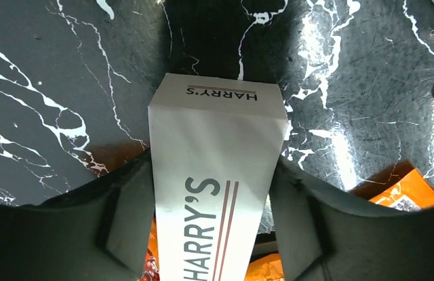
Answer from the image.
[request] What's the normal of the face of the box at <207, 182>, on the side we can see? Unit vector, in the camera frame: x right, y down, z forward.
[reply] [-0.05, 0.58, -0.81]
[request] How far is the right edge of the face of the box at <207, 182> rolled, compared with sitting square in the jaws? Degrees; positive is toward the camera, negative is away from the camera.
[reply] 3
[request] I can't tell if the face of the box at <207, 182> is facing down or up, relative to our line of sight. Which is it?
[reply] down
